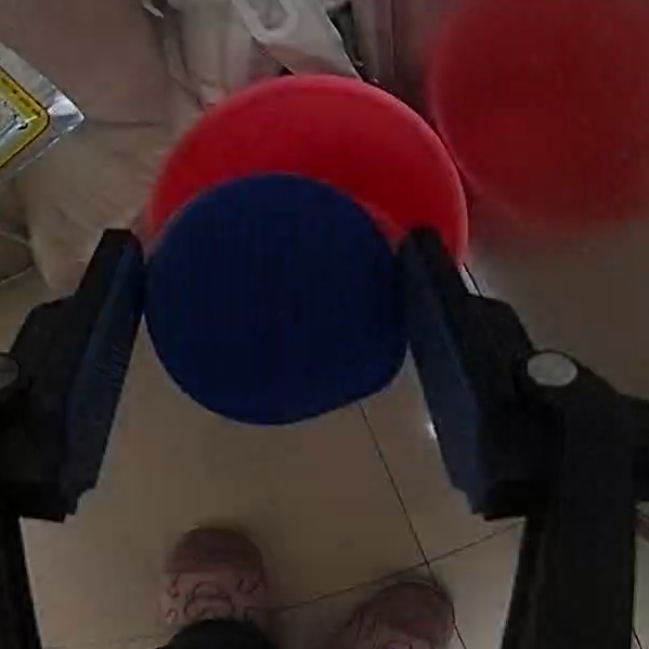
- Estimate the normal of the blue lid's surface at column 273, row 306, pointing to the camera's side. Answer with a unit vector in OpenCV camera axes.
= (0.11, 0.20, -0.97)
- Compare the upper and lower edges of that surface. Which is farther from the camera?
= The lower edge
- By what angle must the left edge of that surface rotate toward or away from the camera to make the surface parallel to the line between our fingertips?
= Turn it 2° away from the camera
